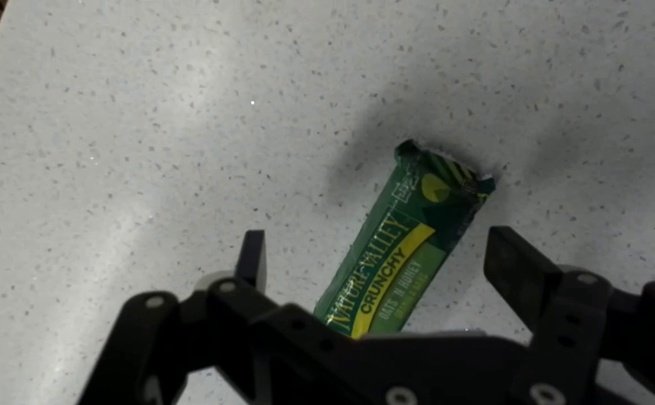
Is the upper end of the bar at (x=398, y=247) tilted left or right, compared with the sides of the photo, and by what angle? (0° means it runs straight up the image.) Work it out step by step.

Ends: upper (x=452, y=154); lower (x=345, y=338)
Result: right by 30°

